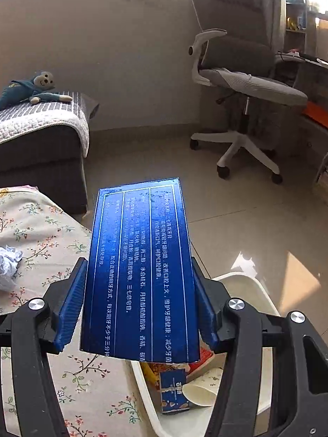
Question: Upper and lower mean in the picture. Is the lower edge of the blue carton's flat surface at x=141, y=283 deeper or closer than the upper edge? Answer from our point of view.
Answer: Closer

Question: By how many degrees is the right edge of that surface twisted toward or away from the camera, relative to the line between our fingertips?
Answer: 15° toward

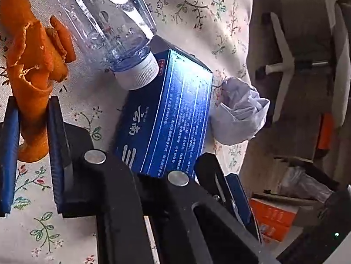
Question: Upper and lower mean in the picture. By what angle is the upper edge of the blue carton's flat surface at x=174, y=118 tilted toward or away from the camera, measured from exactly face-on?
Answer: 4° away

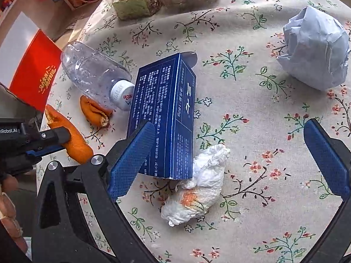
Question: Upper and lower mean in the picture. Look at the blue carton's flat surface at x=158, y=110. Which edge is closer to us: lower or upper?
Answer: Lower

